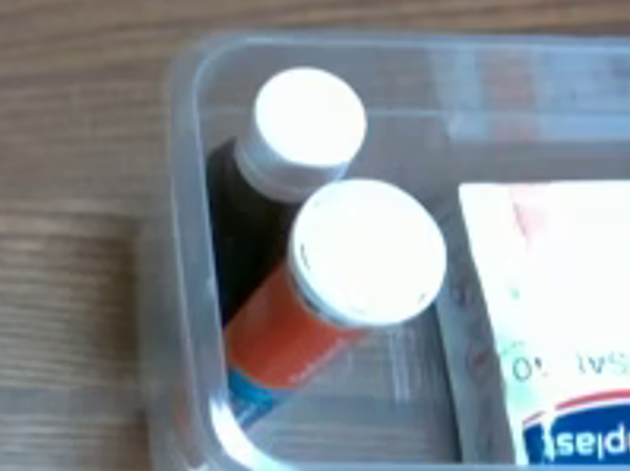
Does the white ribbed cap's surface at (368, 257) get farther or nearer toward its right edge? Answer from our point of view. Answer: farther
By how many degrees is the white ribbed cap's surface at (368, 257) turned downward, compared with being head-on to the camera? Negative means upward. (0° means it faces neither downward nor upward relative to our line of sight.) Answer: -23
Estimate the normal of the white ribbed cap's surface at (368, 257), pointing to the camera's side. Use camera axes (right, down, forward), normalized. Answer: x=0.28, y=-0.39, z=-0.88
